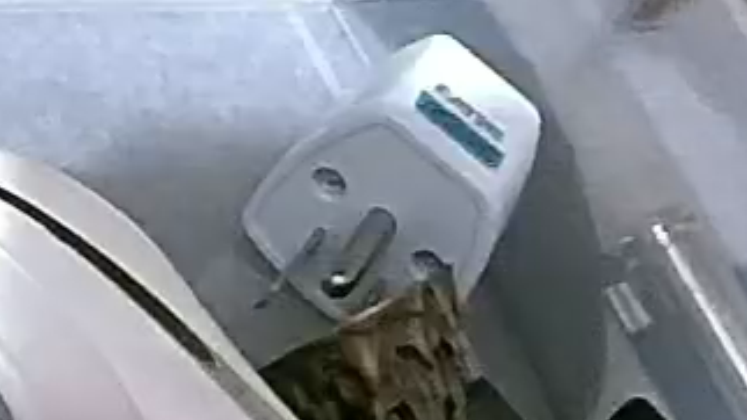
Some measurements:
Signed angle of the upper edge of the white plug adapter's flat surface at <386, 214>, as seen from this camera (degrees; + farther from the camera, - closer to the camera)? -2
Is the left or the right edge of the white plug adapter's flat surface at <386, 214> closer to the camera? Right.
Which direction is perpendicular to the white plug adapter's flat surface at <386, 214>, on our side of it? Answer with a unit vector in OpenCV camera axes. (-0.20, 0.03, -0.98)
